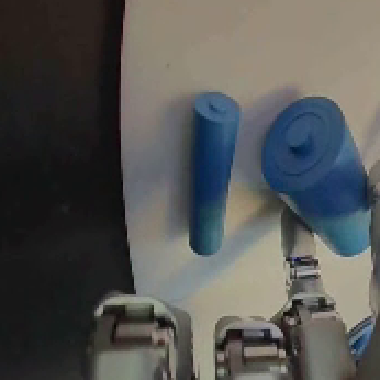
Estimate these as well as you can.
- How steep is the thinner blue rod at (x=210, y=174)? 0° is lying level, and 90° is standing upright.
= 1 deg.
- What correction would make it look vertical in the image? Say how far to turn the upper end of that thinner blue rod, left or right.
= Turn it left by 5 deg.
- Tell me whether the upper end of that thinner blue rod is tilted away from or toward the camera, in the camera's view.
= Toward.
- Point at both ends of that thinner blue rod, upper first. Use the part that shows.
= (x=219, y=93) and (x=205, y=255)
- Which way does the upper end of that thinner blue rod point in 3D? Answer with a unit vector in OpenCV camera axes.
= [0.02, -0.77, -0.64]
